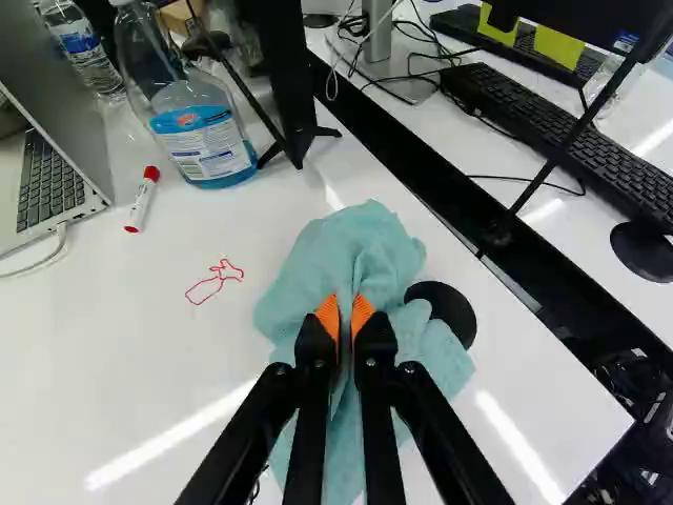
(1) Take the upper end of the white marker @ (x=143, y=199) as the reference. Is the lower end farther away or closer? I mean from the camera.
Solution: Closer
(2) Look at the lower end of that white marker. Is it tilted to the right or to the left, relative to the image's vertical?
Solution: Left
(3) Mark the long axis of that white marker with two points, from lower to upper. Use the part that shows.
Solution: (x=131, y=232) and (x=155, y=166)
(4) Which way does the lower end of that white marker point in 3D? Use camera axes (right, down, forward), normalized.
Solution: x=0.09, y=0.85, z=-0.51
